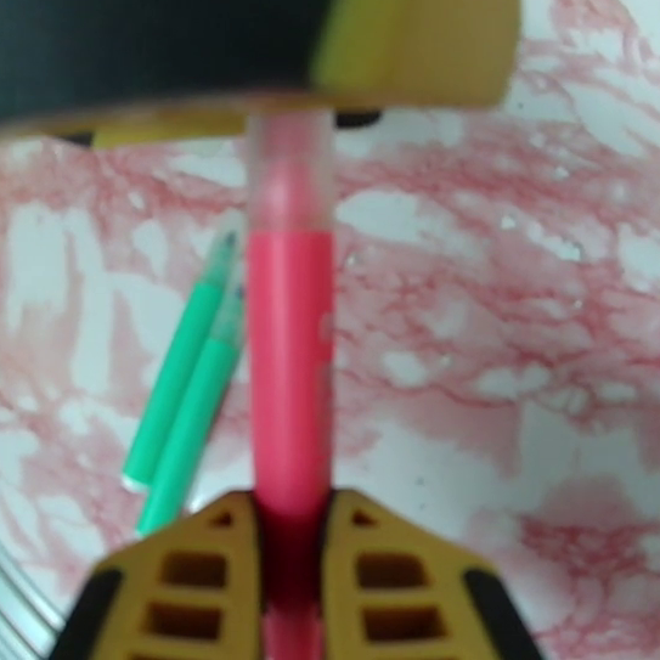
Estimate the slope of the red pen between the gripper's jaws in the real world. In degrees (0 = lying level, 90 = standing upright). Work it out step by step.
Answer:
Ends: lower [292, 659]; upper [288, 111]
Axis, upper to lower (right, down, forward): [0.00, 0.99, 0.10]
Up: [-0.21, -0.20, -0.96]
Result: 17 deg
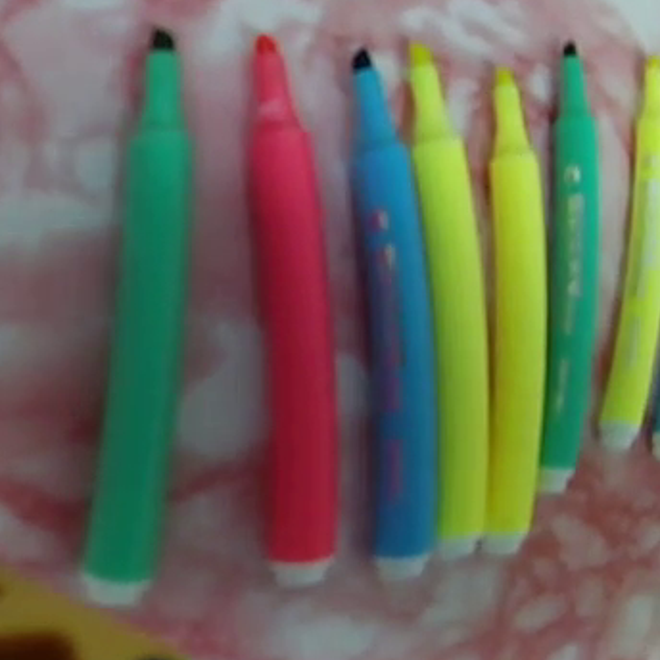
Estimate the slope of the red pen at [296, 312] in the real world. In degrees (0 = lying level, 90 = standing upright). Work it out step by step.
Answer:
Ends: upper [258, 37]; lower [297, 585]
Axis, lower to upper (right, down, forward): [-0.10, -0.99, 0.05]
Up: [0.43, -0.07, -0.90]
Result: 1 deg
